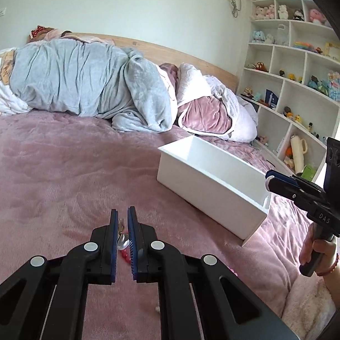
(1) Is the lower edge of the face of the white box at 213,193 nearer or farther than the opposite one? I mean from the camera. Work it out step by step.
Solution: Normal (right, down, forward): [-0.61, 0.40, -0.68]
Result: farther
